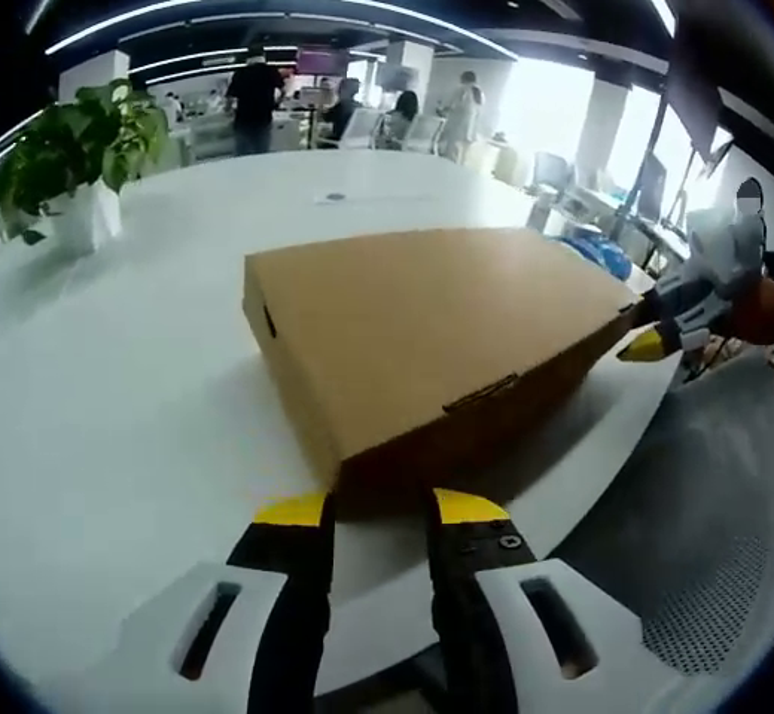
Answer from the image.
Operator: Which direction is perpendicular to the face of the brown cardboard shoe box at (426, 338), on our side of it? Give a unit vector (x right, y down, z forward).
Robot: x=0.13, y=-0.69, z=-0.71
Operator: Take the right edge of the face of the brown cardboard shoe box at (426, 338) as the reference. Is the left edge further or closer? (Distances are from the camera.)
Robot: Closer.
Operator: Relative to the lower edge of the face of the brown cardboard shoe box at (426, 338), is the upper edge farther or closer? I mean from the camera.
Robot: Farther.
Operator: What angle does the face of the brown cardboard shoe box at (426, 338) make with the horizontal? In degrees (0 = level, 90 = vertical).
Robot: 1 deg.
